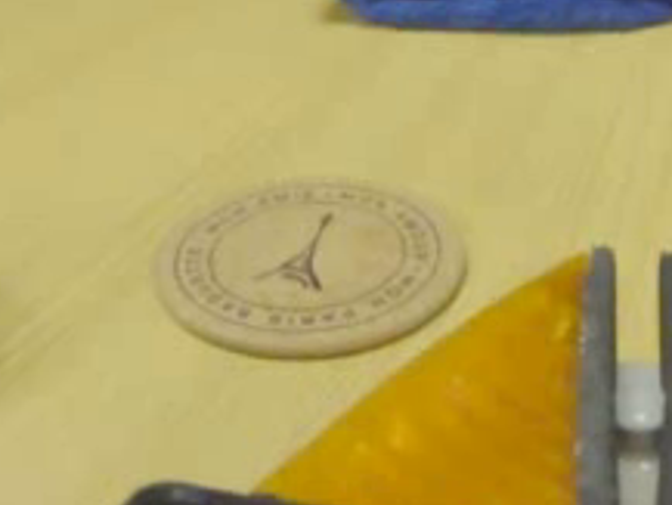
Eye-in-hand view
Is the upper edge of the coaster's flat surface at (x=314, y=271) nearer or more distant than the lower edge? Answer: More distant
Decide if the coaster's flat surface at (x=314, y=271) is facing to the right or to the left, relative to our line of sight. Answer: To the left
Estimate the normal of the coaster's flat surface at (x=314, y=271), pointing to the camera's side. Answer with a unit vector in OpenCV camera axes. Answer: (-0.12, -0.80, -0.58)
